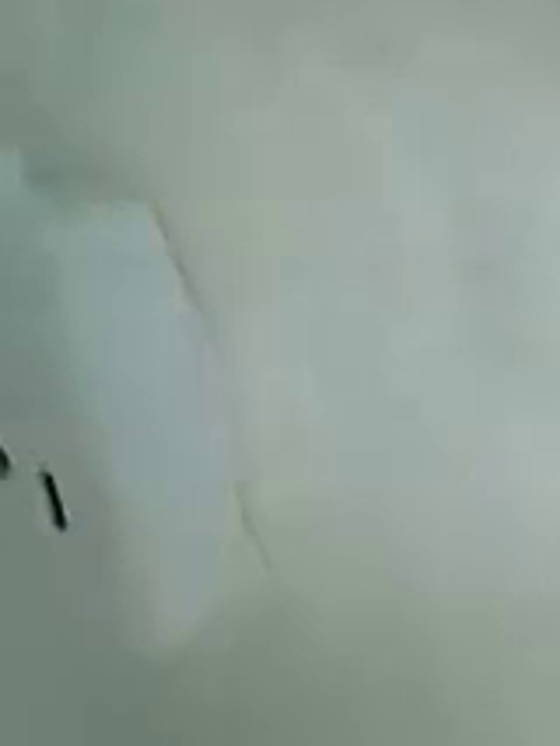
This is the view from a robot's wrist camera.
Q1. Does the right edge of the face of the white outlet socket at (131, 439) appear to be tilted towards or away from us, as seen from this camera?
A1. Towards us

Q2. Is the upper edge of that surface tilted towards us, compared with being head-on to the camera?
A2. Yes

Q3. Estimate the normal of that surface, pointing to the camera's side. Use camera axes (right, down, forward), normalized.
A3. x=-0.49, y=0.28, z=-0.83

